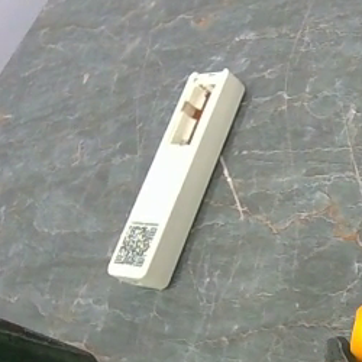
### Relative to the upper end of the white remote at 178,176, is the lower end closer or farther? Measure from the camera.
Closer

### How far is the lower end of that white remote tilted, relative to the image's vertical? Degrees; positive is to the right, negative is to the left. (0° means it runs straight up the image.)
-22

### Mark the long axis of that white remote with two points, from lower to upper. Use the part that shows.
134,284 and 223,67

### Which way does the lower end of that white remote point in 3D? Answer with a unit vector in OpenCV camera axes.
[-0.36, 0.86, -0.36]

